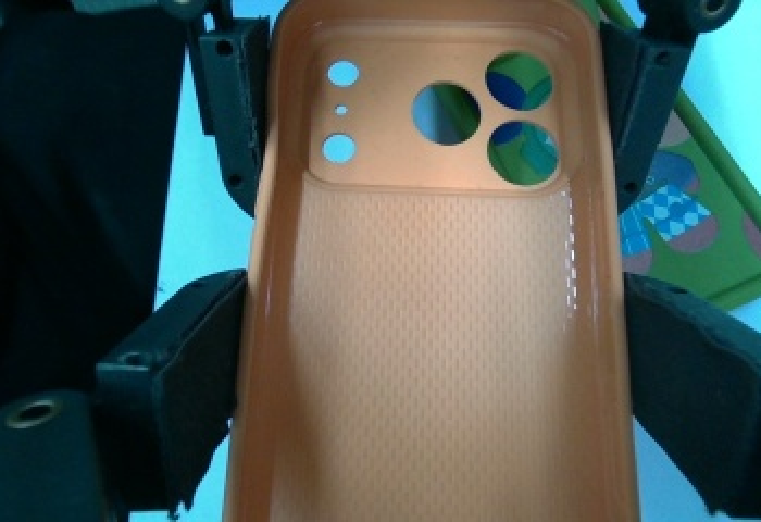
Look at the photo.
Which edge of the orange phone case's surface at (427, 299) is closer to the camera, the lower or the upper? The lower edge
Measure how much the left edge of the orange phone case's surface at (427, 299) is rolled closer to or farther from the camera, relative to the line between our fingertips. 0°
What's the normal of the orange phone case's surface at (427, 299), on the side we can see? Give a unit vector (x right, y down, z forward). x=0.00, y=-0.28, z=-0.96
